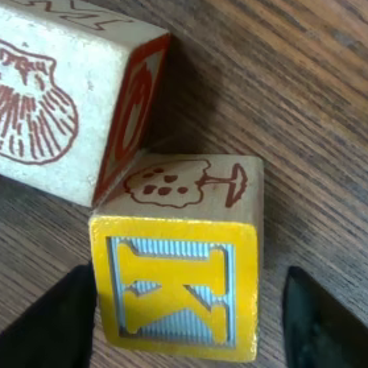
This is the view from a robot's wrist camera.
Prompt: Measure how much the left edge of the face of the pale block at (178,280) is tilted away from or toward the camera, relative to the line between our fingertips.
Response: Away by 10 deg

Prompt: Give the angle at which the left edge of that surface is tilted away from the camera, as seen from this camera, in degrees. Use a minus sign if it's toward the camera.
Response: 14

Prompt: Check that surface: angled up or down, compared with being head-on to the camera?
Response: Down

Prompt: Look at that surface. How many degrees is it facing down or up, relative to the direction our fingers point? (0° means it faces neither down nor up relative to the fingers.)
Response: Up by 6 deg

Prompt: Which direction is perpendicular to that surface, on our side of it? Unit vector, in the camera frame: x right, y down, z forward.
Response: [-0.19, 0.43, -0.88]

